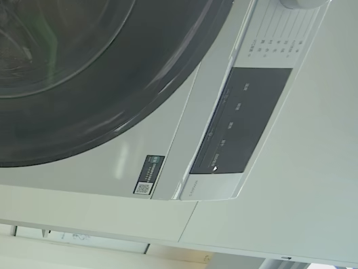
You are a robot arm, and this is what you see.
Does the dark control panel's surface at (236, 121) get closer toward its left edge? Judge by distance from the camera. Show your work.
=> Normal (right, down, forward): x=0.46, y=0.43, z=-0.78
Result: Yes
